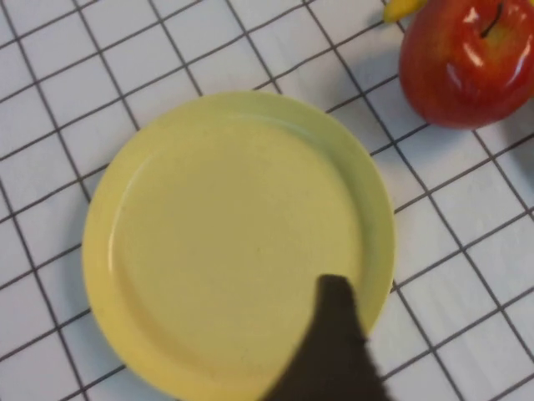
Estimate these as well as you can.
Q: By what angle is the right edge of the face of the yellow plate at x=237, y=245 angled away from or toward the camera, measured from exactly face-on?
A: 7° toward
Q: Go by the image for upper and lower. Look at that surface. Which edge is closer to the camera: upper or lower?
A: Lower
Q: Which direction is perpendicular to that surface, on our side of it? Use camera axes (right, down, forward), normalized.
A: [-0.07, -0.27, -0.96]
